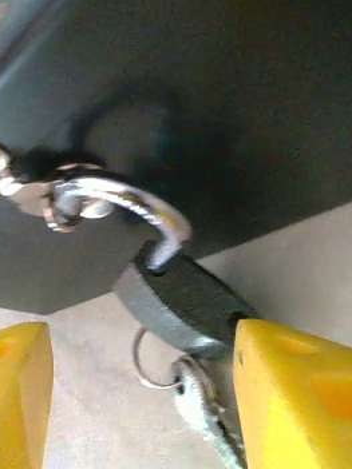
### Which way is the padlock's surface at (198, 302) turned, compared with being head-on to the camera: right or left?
Right.

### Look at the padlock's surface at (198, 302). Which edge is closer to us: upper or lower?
The lower edge.

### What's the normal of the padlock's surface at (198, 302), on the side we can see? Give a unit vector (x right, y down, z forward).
x=0.51, y=-0.27, z=-0.82

